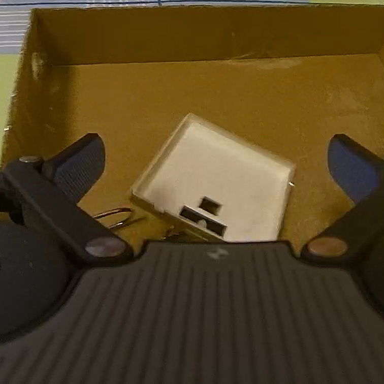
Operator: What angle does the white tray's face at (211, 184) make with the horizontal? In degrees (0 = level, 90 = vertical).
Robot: 2 deg
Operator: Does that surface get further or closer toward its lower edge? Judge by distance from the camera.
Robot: closer
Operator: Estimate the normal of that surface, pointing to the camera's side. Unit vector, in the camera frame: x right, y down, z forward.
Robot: (0.11, -0.43, -0.90)
